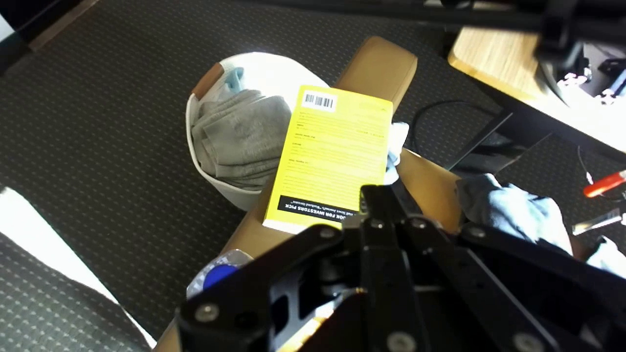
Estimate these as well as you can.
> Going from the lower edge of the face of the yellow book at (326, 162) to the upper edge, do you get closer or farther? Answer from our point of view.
farther
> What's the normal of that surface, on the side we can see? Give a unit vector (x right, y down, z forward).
(0.09, -0.39, -0.92)
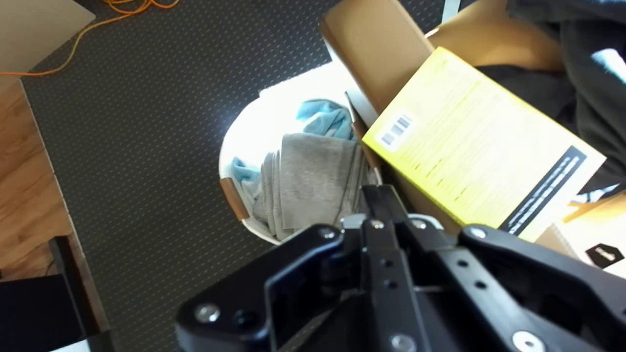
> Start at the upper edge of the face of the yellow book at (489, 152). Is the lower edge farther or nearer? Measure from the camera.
nearer
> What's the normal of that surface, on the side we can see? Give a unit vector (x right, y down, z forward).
(-0.25, -0.10, -0.96)
